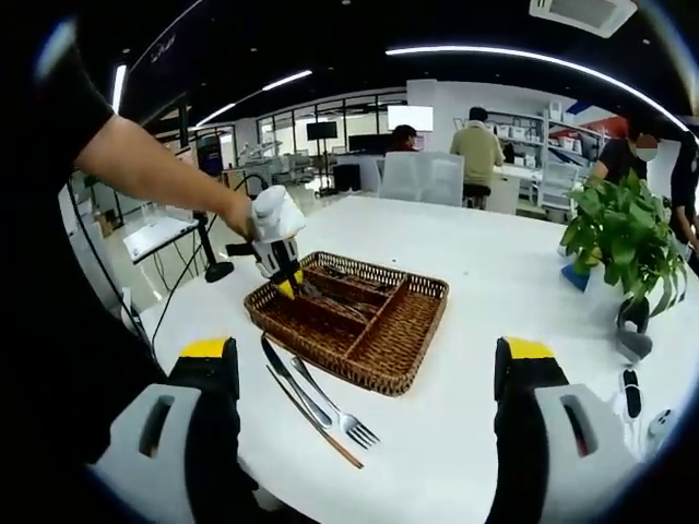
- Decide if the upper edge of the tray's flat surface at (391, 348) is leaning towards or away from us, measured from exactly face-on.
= Away
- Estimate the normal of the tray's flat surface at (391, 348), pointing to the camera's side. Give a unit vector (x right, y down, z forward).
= [-0.08, -0.84, -0.53]
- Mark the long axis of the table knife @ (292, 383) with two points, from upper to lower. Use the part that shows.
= (258, 336) and (330, 426)
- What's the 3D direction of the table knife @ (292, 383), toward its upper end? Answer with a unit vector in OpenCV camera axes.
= [-0.65, -0.34, 0.68]
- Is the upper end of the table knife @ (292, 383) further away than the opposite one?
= Yes
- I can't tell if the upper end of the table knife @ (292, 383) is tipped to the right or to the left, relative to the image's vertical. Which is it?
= Left
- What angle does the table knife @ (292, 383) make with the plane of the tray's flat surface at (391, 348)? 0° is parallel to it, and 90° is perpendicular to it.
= 1 degree
